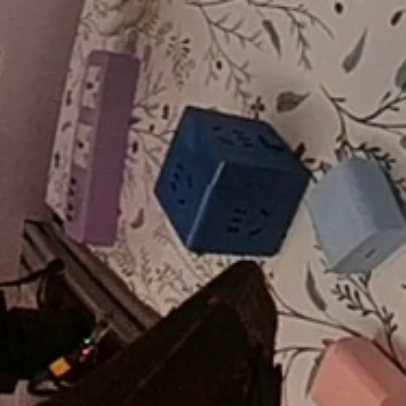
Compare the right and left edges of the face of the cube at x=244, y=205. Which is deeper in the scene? right
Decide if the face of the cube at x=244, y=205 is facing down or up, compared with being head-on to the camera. down
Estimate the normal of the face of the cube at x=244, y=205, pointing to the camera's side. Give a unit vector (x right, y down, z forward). (0.35, 0.57, -0.74)
